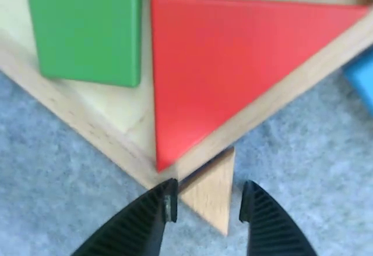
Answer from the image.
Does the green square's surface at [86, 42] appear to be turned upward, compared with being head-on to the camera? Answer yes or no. no
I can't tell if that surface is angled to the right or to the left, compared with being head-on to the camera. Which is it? to the left
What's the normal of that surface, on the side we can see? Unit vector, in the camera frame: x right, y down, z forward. x=-0.09, y=0.44, z=-0.89
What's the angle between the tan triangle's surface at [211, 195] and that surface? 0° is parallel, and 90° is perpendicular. 2°
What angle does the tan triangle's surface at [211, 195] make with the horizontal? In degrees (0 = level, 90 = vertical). 1°
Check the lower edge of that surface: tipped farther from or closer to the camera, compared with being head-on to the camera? farther from the camera
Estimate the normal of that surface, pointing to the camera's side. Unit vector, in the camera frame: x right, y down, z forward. x=-0.06, y=0.43, z=-0.90
